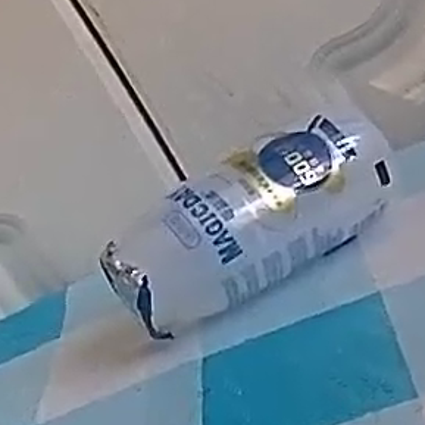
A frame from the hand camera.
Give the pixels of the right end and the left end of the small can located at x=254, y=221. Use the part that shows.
x=386, y=141 and x=125, y=305
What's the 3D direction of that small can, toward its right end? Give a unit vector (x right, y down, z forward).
(0.81, -0.54, 0.22)
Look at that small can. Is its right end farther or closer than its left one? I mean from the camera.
Farther
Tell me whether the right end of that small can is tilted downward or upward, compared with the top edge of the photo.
Up
